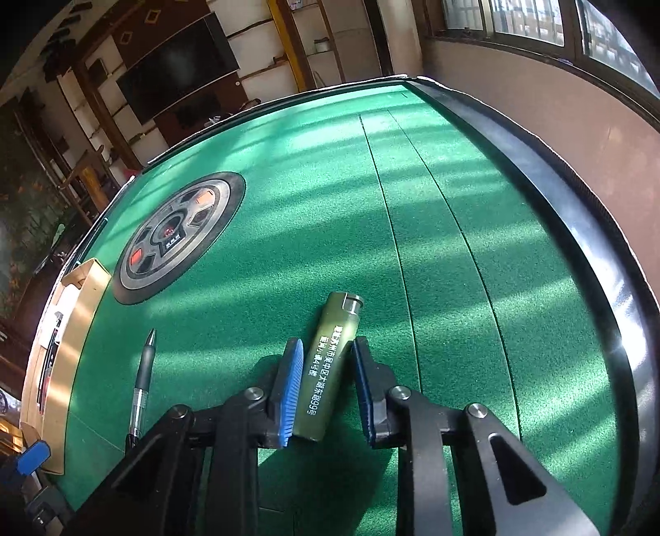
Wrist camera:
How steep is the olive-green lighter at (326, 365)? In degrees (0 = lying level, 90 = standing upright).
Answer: 1°
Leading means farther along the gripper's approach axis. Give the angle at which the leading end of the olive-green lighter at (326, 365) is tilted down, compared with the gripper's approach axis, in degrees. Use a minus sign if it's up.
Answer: -43
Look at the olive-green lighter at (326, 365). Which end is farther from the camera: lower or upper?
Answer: upper
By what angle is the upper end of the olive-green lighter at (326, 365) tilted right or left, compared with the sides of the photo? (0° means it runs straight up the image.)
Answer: 14° right
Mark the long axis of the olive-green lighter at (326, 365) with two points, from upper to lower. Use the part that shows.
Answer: (344, 292) and (306, 438)
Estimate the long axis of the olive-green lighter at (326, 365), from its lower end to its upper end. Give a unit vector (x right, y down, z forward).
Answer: (0.23, -0.80, 0.55)
